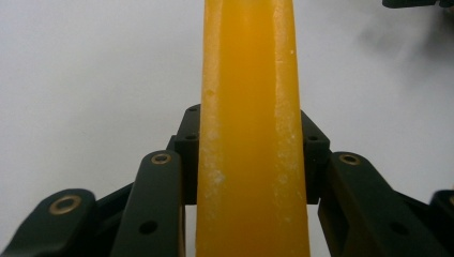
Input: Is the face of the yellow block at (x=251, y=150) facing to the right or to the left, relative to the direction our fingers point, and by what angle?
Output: left by 2 degrees
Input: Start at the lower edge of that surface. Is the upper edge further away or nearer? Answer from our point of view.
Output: further away
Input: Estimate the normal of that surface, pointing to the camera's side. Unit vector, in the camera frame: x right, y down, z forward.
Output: (-0.03, -0.25, -0.97)
